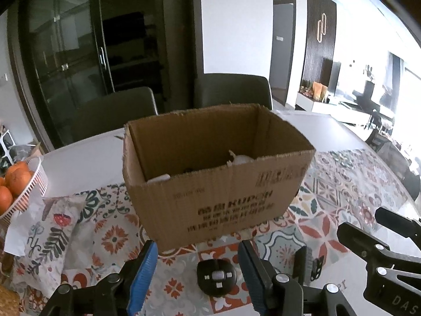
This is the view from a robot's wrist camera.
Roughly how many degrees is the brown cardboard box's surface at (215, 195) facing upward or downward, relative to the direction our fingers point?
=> 36° downward
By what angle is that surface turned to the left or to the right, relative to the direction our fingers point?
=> 19° to the right
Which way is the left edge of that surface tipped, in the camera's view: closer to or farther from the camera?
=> closer to the camera
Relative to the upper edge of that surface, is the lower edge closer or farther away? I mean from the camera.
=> farther away
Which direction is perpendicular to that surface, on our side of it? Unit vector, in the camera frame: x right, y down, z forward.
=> [0.32, 0.60, -0.73]
